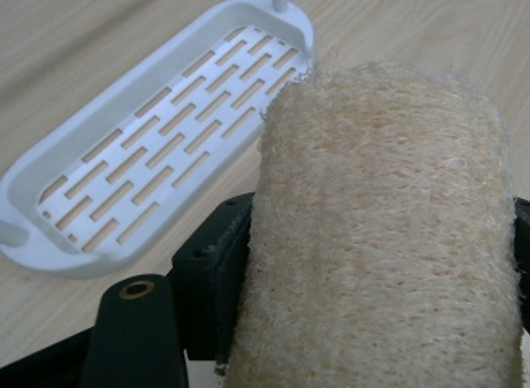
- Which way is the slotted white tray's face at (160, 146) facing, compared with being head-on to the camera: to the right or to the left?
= To the left.
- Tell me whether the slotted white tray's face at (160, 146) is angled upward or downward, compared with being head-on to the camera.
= Upward.
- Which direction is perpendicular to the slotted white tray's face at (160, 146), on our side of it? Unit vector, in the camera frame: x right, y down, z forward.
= [-0.20, -0.41, -0.89]
